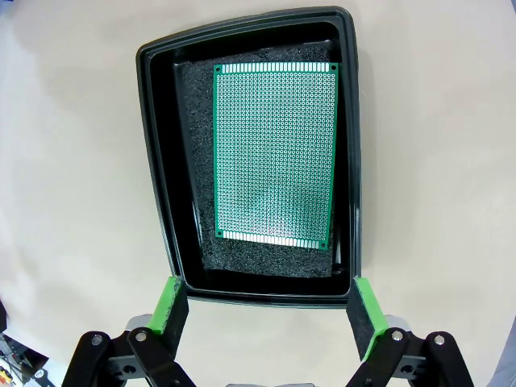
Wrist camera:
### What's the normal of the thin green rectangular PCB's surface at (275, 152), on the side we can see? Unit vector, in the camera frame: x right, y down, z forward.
(-0.25, 0.25, -0.94)

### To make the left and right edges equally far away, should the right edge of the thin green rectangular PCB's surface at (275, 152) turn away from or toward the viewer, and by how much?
Turn it away from the viewer by 11°

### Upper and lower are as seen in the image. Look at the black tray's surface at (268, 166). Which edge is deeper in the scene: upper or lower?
The lower edge

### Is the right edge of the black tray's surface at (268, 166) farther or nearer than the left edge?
Nearer

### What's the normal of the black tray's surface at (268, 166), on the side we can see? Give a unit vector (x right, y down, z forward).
(-0.25, 0.25, -0.93)

